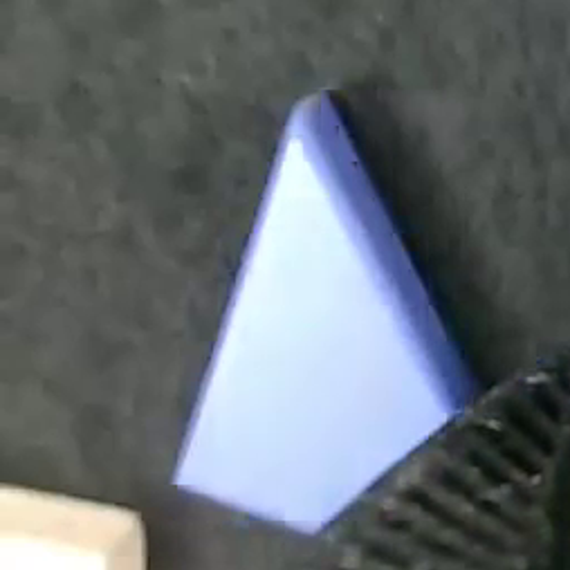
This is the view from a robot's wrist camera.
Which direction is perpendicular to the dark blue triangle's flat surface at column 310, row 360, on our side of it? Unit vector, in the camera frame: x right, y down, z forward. (-0.41, 0.39, -0.82)
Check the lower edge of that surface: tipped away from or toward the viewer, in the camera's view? Away
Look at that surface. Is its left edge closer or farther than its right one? Farther
